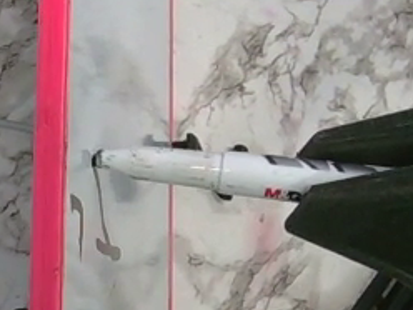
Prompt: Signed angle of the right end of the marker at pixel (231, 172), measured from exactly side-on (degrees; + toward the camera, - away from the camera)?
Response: 7

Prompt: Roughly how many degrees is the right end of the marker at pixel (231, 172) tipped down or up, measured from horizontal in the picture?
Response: 4 deg down

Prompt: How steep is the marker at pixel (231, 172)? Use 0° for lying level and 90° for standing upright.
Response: 44 deg

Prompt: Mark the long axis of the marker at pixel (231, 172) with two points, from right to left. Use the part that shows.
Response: (381, 182) and (93, 163)

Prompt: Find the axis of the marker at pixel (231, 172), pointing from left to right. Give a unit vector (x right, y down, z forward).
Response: x=0.99, y=0.07, z=-0.15

